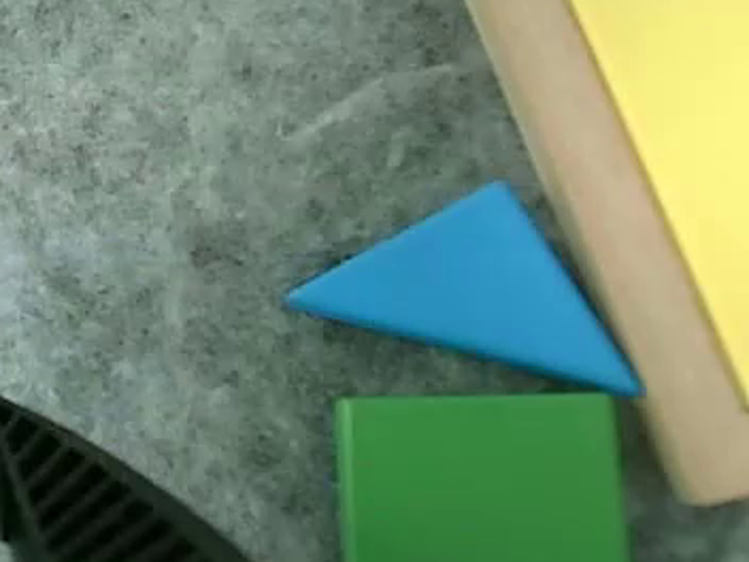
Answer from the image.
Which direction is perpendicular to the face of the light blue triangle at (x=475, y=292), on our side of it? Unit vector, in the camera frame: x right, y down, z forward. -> [0.06, -0.12, -0.99]
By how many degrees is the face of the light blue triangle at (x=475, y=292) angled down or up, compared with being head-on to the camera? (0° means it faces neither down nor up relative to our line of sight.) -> up by 6 degrees
